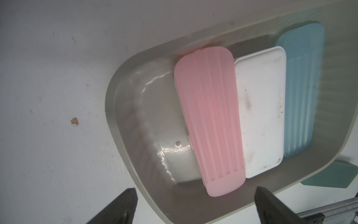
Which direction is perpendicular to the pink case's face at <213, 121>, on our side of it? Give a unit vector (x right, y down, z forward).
(0.18, 0.29, -0.94)
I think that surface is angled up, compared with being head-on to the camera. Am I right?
No.
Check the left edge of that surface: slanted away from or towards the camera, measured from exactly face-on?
Towards.
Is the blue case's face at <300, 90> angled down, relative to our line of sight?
Yes.
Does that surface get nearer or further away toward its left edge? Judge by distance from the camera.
Nearer.
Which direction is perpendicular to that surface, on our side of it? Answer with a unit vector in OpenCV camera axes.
(0.17, 0.30, -0.94)
